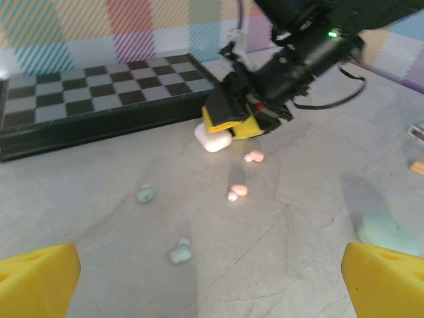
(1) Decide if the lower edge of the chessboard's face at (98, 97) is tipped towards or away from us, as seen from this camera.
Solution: Towards us
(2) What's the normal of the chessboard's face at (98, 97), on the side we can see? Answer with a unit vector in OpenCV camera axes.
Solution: x=0.06, y=-0.73, z=-0.68
